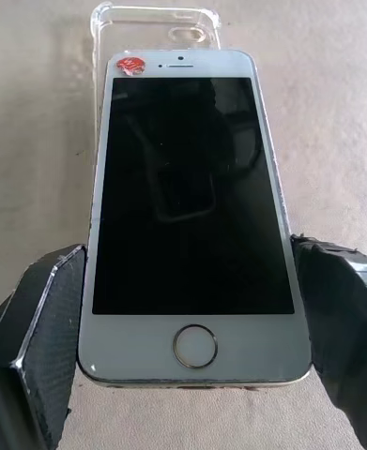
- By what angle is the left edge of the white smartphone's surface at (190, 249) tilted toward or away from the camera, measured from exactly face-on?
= 5 deg toward
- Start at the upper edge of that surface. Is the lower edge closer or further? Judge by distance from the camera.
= closer
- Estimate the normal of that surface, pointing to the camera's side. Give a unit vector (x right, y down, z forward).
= x=0.06, y=-0.51, z=-0.86
